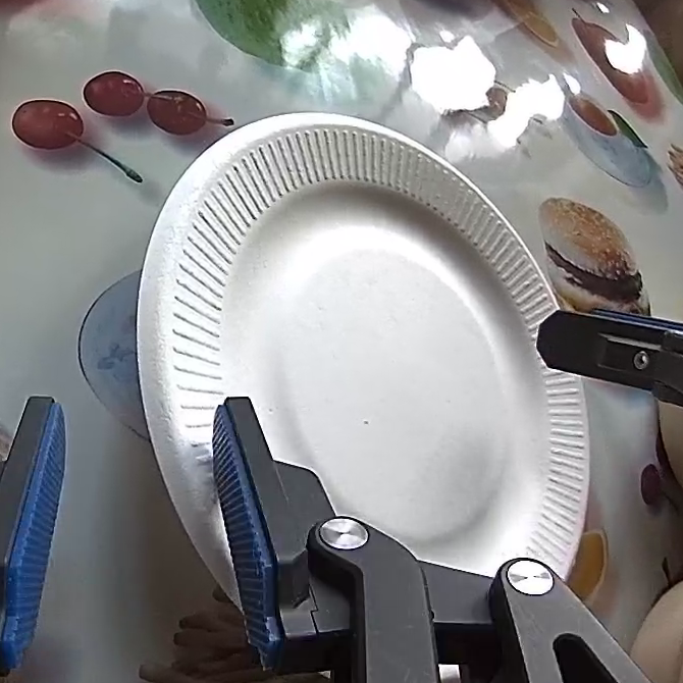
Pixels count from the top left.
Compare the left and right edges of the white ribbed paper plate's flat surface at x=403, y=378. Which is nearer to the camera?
The left edge.
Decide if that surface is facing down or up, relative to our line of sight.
Up.
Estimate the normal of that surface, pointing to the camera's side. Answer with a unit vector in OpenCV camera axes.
(0.60, -0.31, -0.74)
